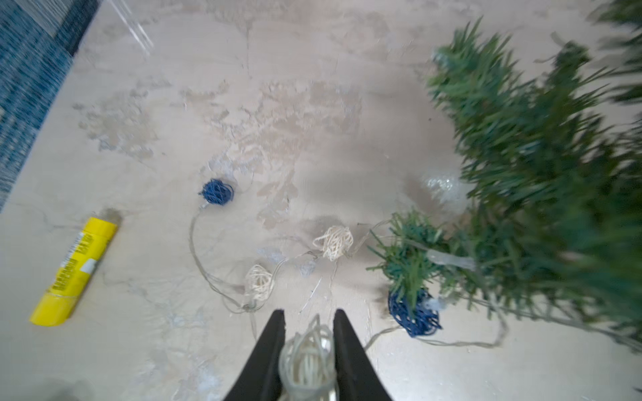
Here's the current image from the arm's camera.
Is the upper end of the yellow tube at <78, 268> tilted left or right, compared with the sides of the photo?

Right.

